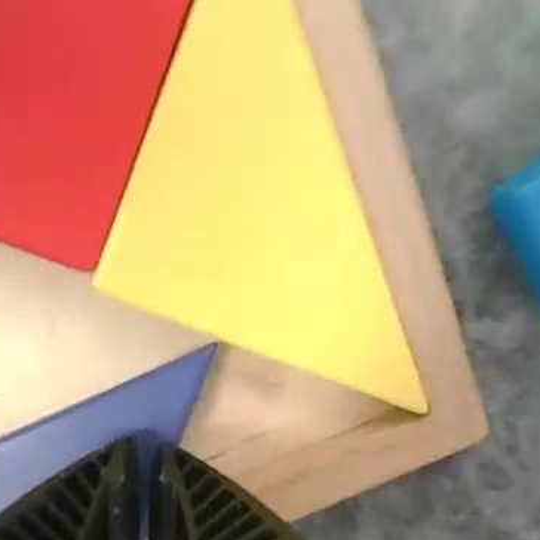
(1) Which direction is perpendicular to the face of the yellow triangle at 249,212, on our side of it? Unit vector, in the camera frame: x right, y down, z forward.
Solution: x=0.22, y=0.12, z=-0.97
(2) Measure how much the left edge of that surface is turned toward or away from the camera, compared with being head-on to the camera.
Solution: Toward the camera by 11°
